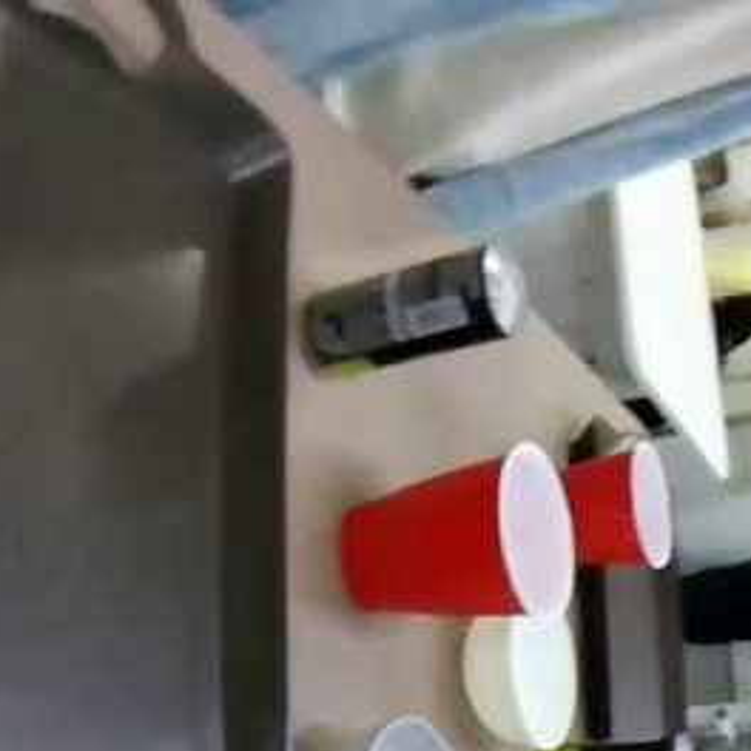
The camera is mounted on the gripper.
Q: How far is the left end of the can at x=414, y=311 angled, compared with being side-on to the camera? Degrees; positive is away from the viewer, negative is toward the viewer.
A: 23
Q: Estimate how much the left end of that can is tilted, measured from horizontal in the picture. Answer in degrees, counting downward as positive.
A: 16
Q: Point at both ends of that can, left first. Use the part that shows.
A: x=308, y=343 and x=522, y=281
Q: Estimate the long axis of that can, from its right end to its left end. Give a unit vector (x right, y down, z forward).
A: (-0.87, 0.24, 0.43)
